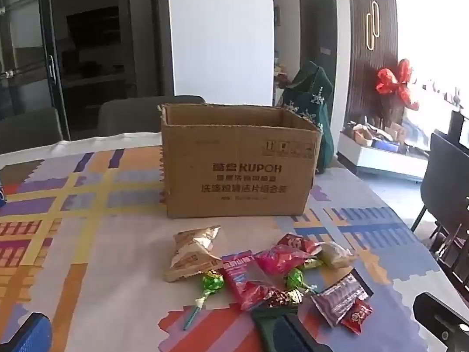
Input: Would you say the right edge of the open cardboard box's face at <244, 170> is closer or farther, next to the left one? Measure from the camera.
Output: Farther
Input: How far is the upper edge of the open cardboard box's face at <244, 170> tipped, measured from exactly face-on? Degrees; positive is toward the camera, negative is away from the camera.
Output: 27
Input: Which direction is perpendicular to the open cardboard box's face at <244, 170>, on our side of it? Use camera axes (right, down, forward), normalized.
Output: (0.19, 0.46, -0.87)
